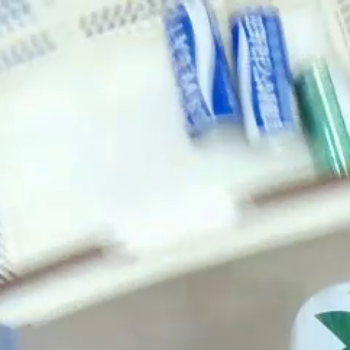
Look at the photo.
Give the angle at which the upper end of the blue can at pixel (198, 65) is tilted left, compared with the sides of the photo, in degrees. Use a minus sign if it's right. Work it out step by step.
Ends: upper (183, 0); lower (215, 131)
Result: 14

